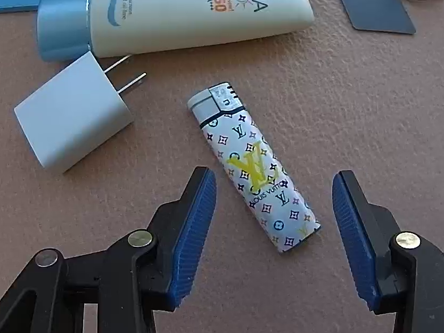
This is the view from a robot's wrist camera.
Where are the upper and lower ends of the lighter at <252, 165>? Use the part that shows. <209, 86> and <298, 243>
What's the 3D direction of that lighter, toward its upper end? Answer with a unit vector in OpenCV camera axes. [-0.47, -0.88, 0.08]
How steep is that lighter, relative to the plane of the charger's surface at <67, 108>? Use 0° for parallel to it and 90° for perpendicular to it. 2 degrees
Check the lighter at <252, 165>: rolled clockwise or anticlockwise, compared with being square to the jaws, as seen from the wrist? anticlockwise
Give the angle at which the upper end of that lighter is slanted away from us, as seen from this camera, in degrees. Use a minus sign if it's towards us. 2
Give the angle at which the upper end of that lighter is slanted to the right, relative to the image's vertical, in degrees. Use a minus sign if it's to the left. -30
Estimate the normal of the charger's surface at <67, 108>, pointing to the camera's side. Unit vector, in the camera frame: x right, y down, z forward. [0.08, -0.17, -0.98]
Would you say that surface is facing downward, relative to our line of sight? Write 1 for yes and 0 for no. 0
